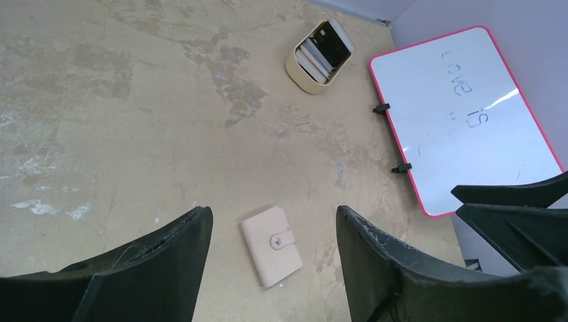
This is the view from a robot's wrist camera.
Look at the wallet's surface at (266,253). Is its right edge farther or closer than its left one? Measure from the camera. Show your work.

Normal (right, down, forward): x=0.47, y=-0.30, z=-0.83
Result: Farther

